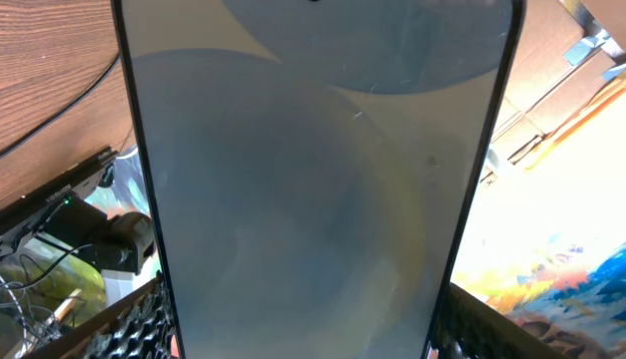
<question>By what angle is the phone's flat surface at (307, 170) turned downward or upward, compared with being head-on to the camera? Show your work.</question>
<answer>Normal (right, down, forward): [-0.04, 0.36, -0.93]
Result: Down by 20 deg.</answer>
